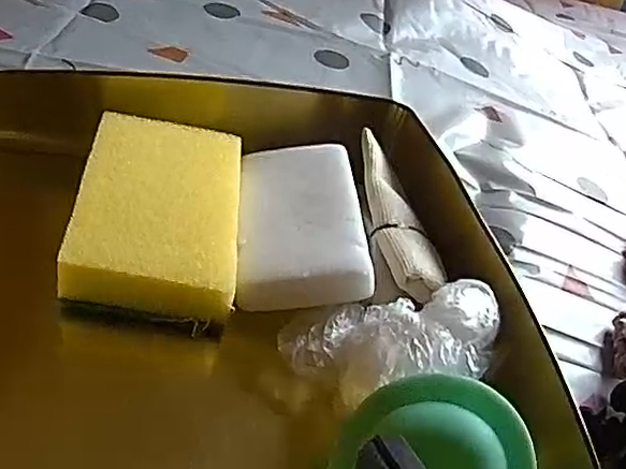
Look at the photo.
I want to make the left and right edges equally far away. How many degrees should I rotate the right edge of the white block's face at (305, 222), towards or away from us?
turn it 4 degrees away from us
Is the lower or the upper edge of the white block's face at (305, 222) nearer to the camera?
lower
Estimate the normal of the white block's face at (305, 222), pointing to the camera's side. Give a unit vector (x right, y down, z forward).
(-0.04, -0.73, -0.68)
